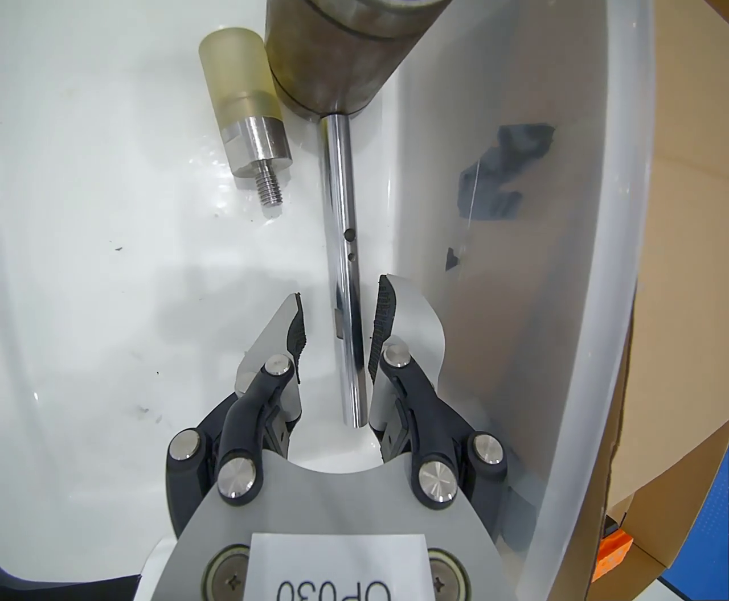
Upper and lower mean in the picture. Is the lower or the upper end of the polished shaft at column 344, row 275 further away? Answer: The lower end
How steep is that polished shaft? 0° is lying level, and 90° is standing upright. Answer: 2 degrees
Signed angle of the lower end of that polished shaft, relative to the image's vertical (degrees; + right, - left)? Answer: 4
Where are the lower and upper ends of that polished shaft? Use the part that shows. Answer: column 354, row 427 and column 333, row 114
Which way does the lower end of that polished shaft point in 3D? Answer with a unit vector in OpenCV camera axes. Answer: [0.05, 0.97, 0.25]
